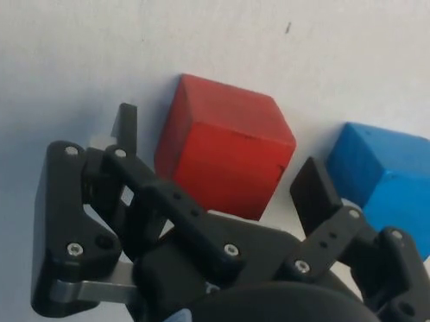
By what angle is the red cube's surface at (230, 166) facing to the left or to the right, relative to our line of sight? to the right by 10°
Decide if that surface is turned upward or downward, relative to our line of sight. downward
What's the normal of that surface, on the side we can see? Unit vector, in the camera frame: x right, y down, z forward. (0.12, 0.53, -0.84)
